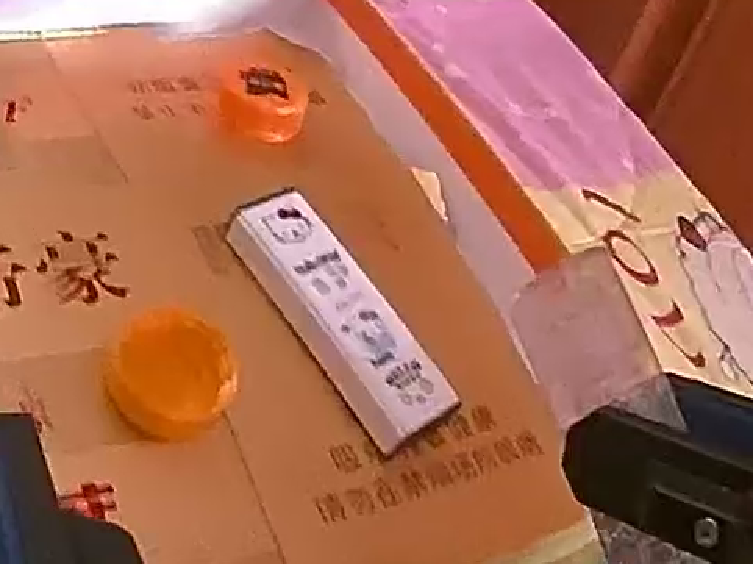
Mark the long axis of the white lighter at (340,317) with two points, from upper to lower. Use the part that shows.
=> (249,200) and (427,435)
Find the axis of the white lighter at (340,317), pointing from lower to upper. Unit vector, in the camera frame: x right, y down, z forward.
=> (-0.62, -0.74, 0.25)
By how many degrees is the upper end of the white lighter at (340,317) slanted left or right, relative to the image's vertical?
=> 37 degrees left
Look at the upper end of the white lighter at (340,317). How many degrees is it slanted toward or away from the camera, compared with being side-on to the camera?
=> 15 degrees away
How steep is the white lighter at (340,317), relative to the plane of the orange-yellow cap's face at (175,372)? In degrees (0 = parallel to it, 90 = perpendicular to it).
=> 7 degrees
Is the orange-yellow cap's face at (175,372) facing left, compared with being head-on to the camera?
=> nope
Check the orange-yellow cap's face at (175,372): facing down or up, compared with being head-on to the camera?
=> up
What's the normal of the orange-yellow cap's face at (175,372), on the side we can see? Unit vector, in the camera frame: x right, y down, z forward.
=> (0.47, -0.49, -0.74)
